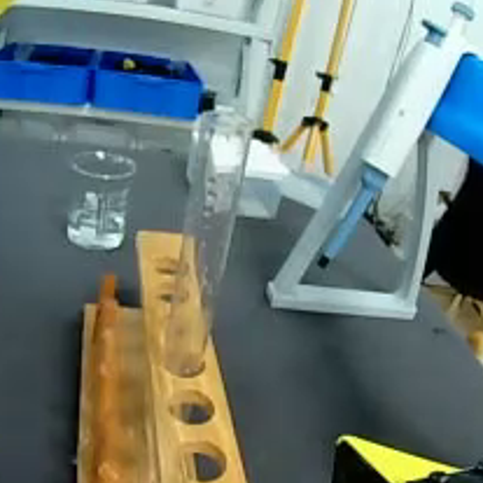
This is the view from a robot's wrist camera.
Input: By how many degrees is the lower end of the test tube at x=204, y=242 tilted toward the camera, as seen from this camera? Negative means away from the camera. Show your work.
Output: Ends: lower x=178, y=375; upper x=227, y=110
Axis, upper to lower (right, down, forward): x=-0.20, y=0.86, z=0.47
Result: -32
